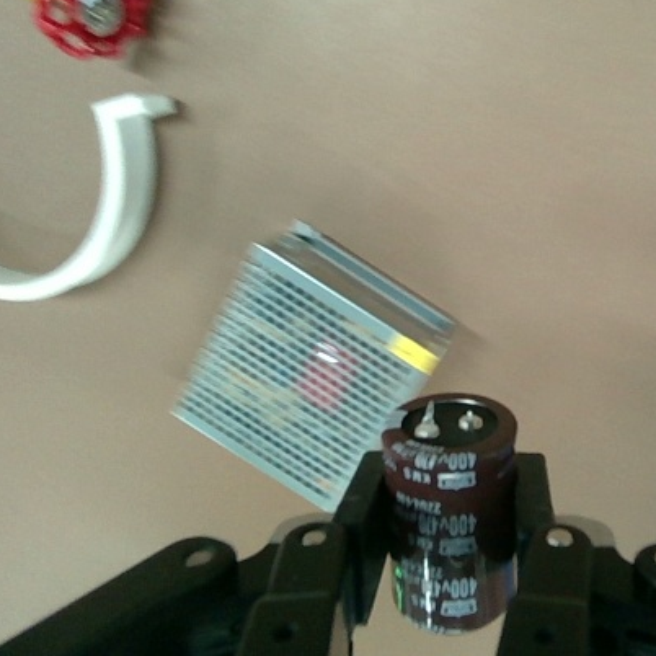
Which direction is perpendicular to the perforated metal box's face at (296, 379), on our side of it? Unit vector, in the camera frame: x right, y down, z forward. [-0.43, 0.34, -0.83]
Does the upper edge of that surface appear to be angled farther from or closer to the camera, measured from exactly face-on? closer
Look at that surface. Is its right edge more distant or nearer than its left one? nearer
